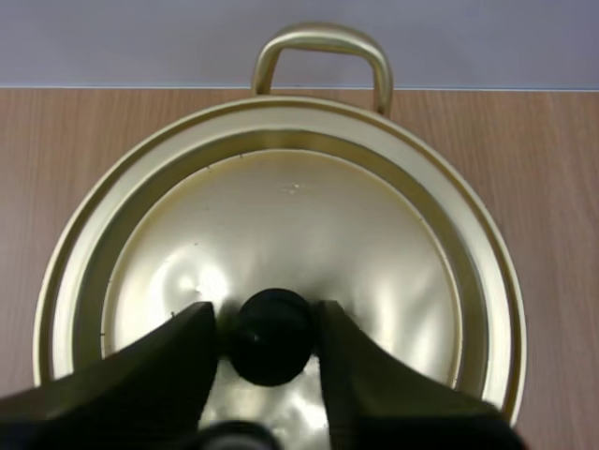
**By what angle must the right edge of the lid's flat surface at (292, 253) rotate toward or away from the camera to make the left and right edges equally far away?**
Turn it 1° away from the camera

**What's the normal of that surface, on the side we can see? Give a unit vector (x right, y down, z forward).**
x=0.00, y=-0.14, z=-0.99

